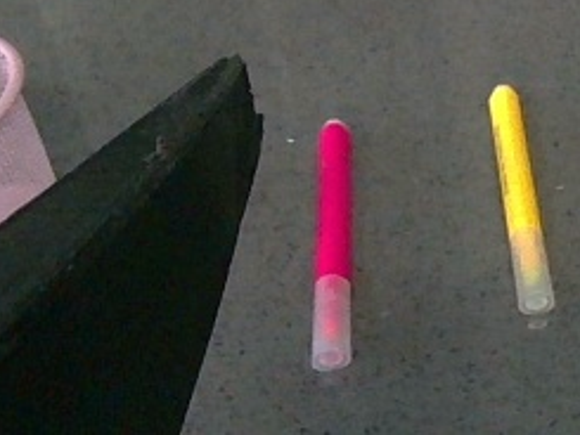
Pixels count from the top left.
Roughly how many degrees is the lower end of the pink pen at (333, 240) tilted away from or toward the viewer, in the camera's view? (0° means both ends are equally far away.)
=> 39 deg toward the viewer
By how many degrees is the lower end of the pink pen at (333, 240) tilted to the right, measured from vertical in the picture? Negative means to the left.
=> -1
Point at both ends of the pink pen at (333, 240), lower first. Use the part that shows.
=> (330, 370) and (335, 121)
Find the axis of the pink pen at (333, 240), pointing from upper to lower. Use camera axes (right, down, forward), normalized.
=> [-0.02, 0.76, -0.64]
